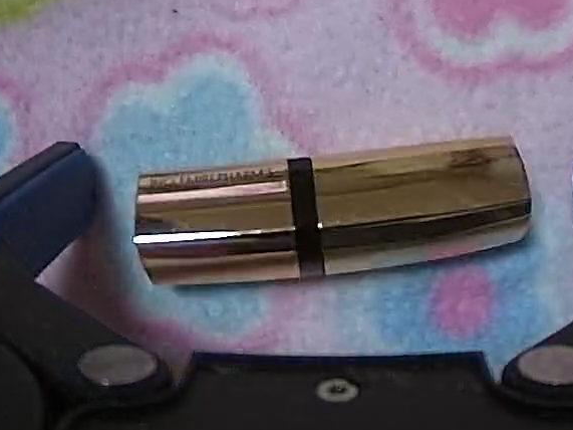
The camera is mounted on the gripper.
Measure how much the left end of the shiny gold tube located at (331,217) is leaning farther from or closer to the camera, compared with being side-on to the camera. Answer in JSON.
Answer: {"direction": "closer", "degrees": 4}
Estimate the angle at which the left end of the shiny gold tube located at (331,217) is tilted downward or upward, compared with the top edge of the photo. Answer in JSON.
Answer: {"direction": "down", "degrees": 8}
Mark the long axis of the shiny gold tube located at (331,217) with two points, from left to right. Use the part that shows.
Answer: (134,237) and (528,184)
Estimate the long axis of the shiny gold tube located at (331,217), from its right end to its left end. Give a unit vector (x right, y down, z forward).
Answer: [-0.99, 0.13, 0.00]
